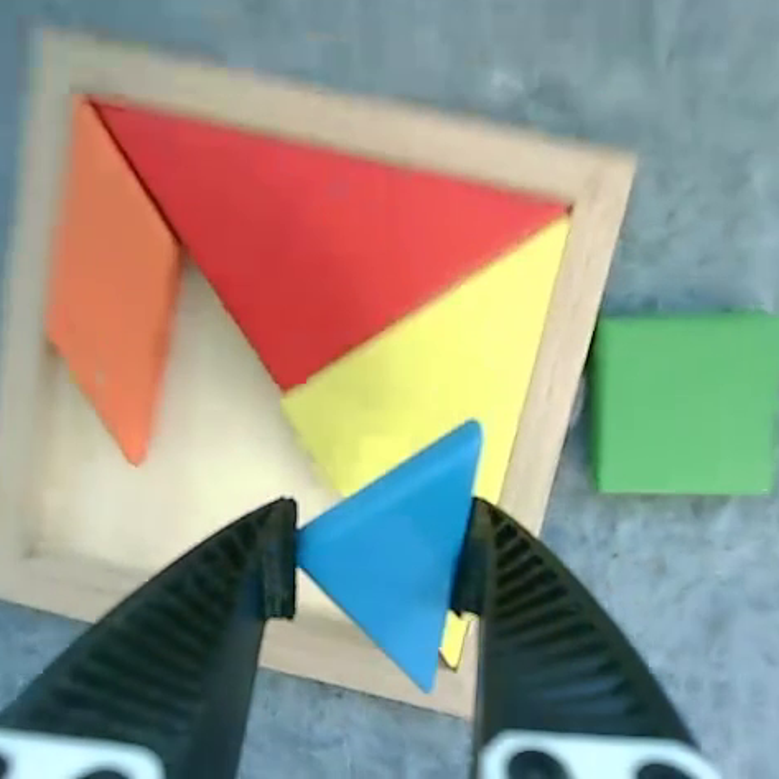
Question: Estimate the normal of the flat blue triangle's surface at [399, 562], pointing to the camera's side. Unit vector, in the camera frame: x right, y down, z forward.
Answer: [0.16, 0.36, -0.92]

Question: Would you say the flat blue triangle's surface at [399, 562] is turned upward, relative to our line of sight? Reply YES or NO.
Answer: NO

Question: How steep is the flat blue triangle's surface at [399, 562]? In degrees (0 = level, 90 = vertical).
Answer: 16°

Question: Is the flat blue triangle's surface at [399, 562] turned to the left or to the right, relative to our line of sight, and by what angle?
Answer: right by 12°

